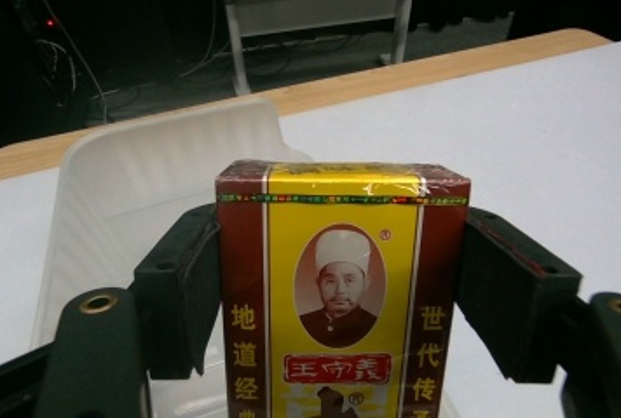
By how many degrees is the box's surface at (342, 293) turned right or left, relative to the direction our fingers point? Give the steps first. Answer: Normal (right, down, forward): [0.00, 0.21, -0.98]
Fingers: [-0.03, -0.30, 0.95]
Result: left by 1 degree
